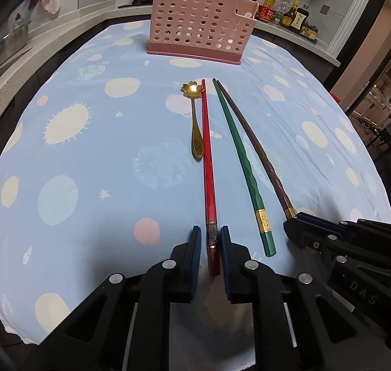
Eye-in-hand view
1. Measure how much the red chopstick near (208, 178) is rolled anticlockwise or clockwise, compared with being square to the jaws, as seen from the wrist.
anticlockwise by 4 degrees
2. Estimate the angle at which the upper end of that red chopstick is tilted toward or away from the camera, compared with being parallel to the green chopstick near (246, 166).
away from the camera by 2 degrees
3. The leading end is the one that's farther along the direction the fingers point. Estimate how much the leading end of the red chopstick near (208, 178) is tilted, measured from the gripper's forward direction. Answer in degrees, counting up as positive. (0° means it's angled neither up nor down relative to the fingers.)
47
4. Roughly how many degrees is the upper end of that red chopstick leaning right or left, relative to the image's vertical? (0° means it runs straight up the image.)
left by 3 degrees
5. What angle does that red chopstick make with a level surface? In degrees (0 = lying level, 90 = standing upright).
1 degree
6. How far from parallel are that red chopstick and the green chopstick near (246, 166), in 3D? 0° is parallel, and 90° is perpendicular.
7 degrees
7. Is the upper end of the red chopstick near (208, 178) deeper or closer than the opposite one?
deeper
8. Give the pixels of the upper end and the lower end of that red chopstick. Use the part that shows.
(203, 79) and (214, 276)
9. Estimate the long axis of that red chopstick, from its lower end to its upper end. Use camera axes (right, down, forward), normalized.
(-0.02, -0.89, 0.46)
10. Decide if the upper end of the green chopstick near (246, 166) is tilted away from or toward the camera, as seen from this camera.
away from the camera
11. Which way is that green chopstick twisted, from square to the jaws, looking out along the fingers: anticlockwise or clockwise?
anticlockwise
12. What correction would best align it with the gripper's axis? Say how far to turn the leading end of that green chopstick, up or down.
turn it down by 49 degrees
